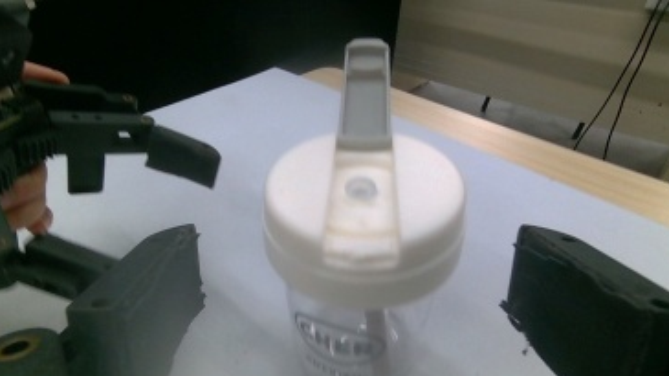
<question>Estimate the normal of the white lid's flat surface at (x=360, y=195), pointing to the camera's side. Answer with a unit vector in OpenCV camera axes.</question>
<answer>x=-0.02, y=-0.79, z=-0.61</answer>
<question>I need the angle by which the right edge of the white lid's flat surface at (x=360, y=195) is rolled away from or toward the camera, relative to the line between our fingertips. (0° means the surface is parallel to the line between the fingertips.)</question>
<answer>Toward by 3°</answer>
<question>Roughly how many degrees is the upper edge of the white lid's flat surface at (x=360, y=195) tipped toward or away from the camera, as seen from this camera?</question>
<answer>Away by 52°</answer>
